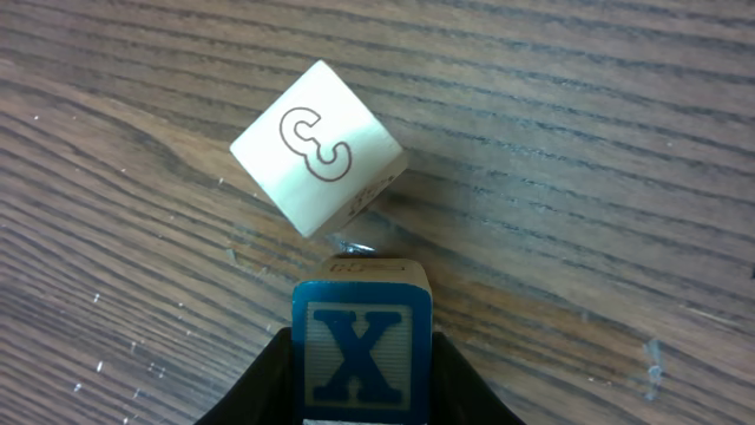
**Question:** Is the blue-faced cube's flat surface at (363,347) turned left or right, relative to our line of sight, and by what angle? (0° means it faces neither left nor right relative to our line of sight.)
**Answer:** 5 degrees left

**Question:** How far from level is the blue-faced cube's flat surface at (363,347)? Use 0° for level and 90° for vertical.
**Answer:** 5 degrees

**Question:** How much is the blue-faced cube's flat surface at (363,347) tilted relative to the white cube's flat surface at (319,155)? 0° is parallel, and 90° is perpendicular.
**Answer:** 5 degrees

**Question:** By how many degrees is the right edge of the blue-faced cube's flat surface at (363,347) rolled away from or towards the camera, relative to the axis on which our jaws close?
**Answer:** 3 degrees towards the camera

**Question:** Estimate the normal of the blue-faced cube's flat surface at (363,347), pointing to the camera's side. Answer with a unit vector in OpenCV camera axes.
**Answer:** (-0.05, -0.08, -1.00)

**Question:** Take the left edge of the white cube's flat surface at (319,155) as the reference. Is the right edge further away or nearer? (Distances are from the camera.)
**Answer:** nearer

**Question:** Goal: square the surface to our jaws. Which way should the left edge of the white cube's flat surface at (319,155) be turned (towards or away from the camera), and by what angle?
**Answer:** turn it 6 degrees towards the camera

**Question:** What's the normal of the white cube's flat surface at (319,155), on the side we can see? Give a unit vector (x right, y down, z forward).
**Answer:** (-0.10, -0.01, -0.99)

